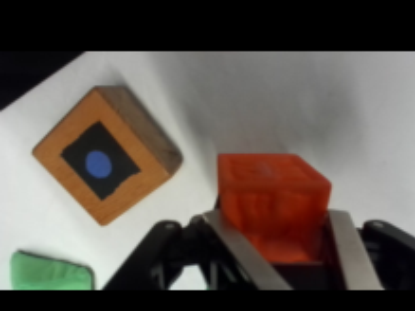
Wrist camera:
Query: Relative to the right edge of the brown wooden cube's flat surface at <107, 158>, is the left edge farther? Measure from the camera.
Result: Yes.
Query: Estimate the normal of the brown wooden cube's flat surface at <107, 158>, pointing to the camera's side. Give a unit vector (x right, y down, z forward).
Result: (-0.16, 0.24, -0.96)
